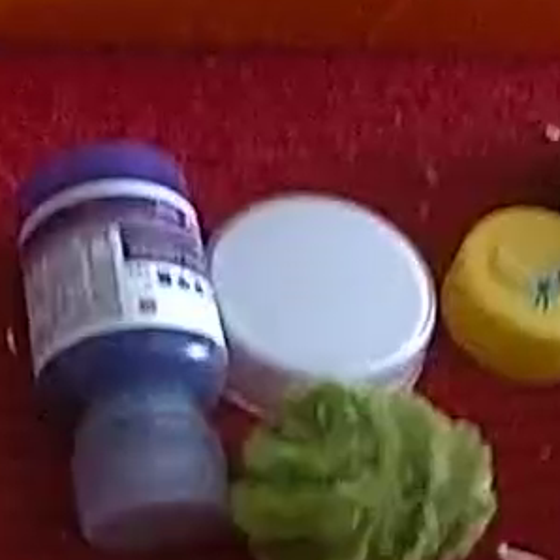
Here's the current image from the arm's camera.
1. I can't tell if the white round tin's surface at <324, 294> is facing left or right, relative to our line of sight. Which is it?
right
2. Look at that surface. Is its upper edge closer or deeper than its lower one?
deeper
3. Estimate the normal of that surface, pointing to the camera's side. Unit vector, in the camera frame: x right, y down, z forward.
(0.19, -0.61, -0.77)
